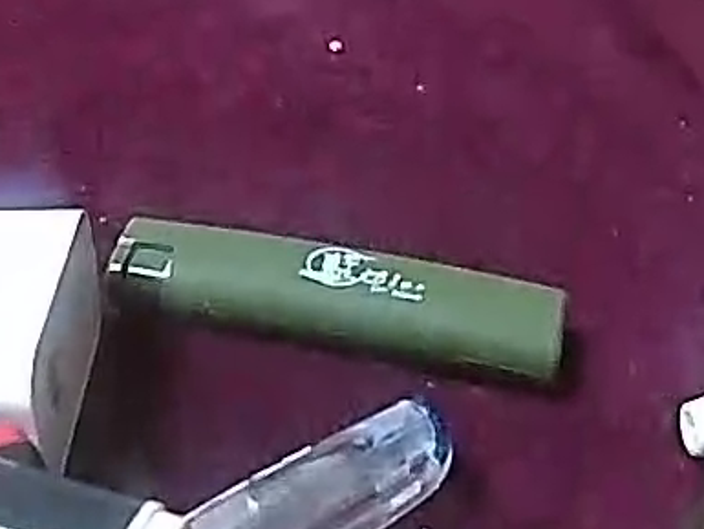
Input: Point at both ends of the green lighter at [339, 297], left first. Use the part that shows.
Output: [106, 258] and [569, 348]
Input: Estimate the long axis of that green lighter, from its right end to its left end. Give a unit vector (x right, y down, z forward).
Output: [-0.97, -0.18, 0.15]
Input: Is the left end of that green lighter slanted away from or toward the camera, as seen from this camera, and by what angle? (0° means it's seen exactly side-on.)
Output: 9 degrees away.
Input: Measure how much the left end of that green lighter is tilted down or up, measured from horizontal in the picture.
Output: 11 degrees up.
